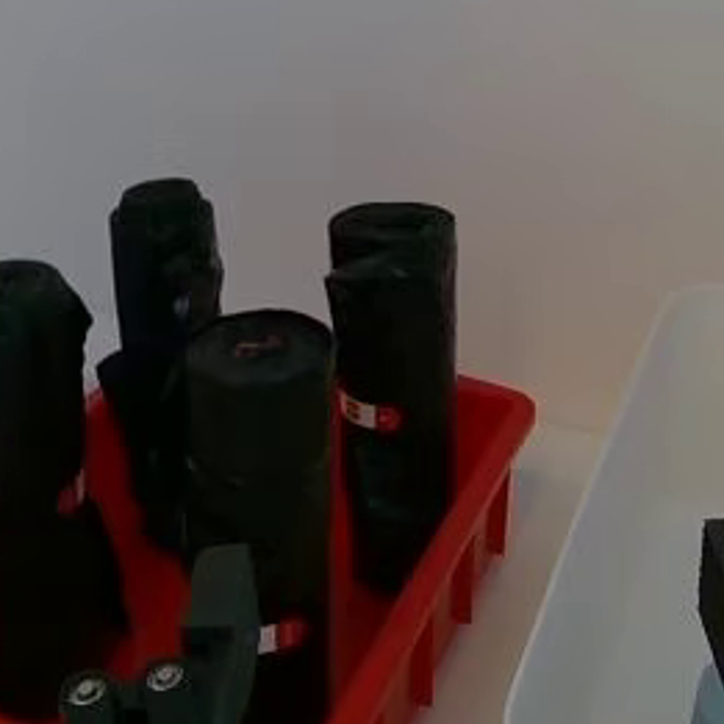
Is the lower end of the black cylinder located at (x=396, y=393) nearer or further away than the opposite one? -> Further away.
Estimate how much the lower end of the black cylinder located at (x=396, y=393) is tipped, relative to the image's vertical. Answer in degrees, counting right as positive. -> 1
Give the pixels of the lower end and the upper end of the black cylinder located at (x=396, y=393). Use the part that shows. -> (x=399, y=592) and (x=393, y=204)
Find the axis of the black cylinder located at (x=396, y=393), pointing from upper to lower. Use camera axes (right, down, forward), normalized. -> (0.03, 0.87, 0.48)
